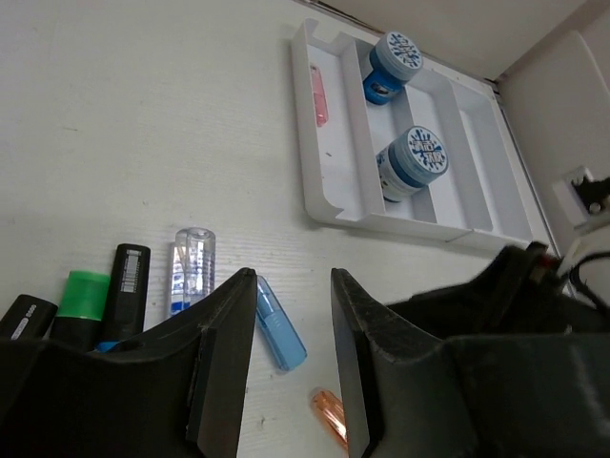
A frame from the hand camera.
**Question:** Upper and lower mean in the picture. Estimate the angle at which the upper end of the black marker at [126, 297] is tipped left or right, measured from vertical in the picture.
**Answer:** 11° right

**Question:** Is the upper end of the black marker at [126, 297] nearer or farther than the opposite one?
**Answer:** Farther

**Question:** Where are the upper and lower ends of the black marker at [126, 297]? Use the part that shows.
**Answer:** [136, 245] and [115, 352]

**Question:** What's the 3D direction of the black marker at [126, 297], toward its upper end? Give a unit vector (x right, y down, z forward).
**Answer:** x=-0.02, y=-0.89, z=0.46

